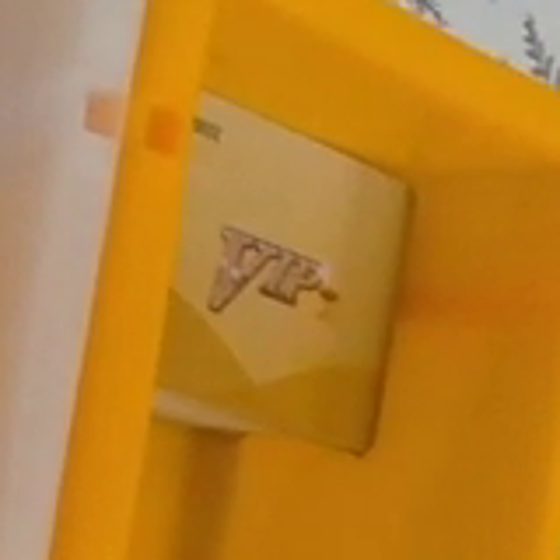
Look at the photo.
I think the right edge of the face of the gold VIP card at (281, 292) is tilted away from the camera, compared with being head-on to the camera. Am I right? yep
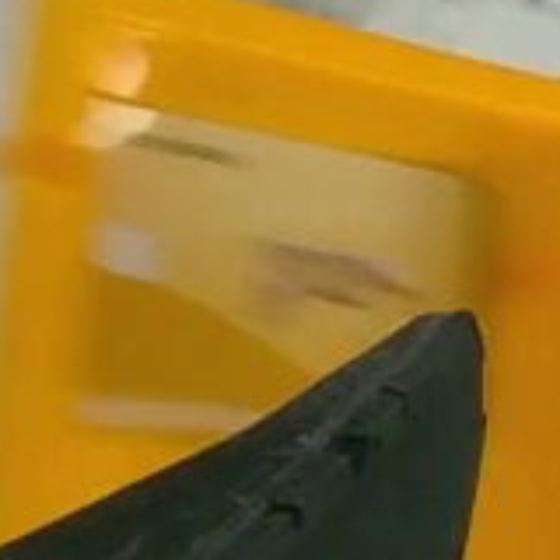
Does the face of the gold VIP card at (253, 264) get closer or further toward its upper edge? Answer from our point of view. further
